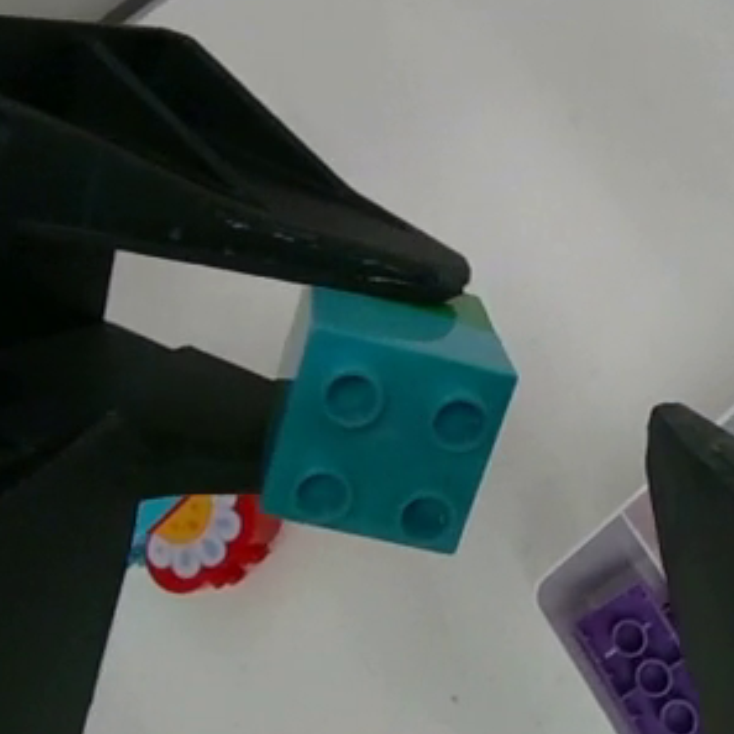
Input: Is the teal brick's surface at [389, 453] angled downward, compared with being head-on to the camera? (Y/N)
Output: Y
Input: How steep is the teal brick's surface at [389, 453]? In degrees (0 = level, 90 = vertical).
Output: 40 degrees
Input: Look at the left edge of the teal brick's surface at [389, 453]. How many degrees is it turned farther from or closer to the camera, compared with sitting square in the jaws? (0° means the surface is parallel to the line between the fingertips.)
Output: 0 degrees
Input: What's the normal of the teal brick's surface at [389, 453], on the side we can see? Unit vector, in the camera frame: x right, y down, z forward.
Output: (-0.07, 0.32, -0.94)
